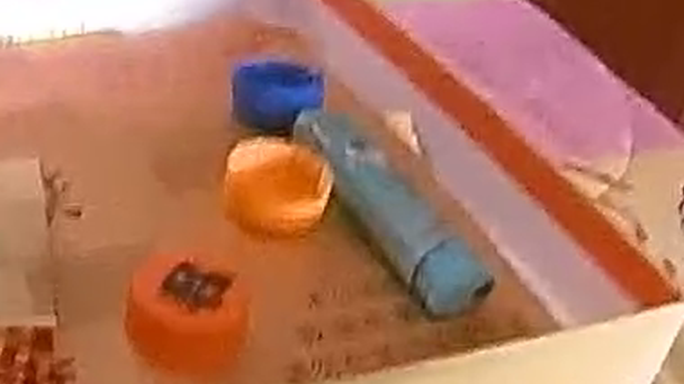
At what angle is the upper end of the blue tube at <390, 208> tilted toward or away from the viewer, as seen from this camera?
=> 38° away
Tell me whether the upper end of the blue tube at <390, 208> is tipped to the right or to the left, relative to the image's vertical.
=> left
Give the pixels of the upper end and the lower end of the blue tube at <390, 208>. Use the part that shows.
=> <309, 108> and <468, 311>
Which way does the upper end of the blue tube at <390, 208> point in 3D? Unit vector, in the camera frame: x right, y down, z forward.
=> x=-0.47, y=-0.61, z=0.64
